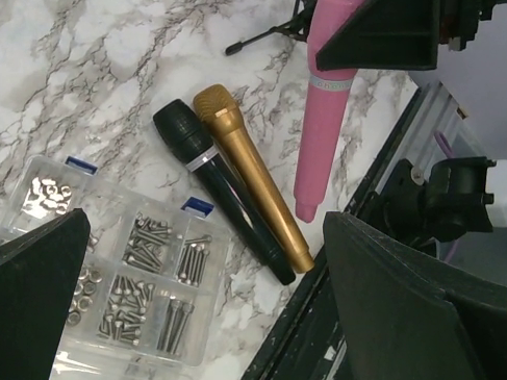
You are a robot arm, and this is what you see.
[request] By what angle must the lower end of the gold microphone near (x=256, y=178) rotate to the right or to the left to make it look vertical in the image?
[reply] turn it left by 30 deg
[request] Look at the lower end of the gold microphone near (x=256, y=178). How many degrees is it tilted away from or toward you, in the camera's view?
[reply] away by 10 deg
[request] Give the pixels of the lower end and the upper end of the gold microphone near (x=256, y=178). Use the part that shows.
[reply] (x=309, y=270) and (x=205, y=89)
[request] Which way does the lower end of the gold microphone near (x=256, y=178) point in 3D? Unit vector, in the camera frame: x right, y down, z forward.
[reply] (0.49, 0.85, 0.19)
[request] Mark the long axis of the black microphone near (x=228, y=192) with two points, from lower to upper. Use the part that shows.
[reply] (x=292, y=281) and (x=166, y=105)
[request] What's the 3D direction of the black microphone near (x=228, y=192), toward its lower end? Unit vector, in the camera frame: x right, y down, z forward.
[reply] (0.55, 0.79, 0.26)
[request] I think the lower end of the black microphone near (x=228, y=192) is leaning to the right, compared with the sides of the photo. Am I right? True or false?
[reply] true
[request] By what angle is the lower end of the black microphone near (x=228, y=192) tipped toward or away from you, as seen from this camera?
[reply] away by 14 deg
